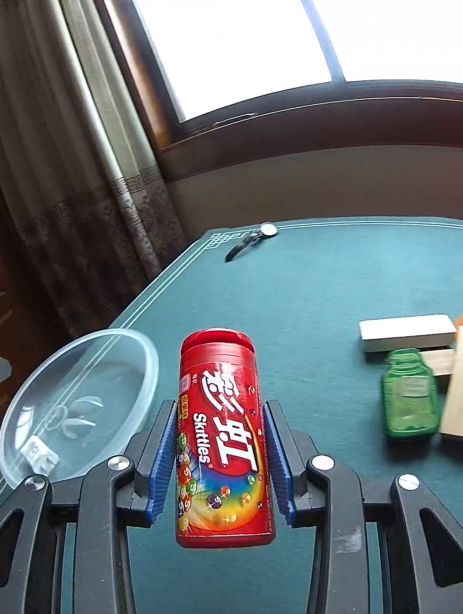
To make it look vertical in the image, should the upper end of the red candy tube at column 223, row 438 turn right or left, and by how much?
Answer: Turn it right by 4 degrees.
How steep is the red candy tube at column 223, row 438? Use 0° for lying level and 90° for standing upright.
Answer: 15 degrees.
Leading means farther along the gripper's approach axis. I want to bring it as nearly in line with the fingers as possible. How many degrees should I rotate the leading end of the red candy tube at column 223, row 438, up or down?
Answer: Turn it down by 39 degrees.
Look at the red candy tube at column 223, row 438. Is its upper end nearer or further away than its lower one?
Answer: Further away.
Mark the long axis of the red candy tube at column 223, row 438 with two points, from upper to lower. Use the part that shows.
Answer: column 215, row 328 and column 231, row 547
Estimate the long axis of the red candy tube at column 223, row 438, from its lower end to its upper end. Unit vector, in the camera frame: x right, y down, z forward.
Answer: (-0.09, -0.75, 0.66)
